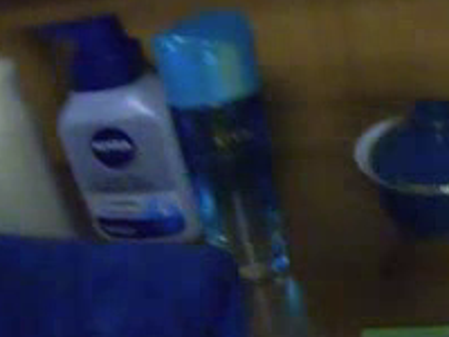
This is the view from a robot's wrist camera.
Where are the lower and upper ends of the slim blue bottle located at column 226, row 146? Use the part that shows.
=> column 262, row 278 and column 193, row 14
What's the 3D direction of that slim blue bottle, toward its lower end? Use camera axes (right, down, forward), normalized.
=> x=0.21, y=0.84, z=0.50
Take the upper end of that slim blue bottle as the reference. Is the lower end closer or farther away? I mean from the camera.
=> farther away
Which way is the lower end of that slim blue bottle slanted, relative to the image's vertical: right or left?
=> right
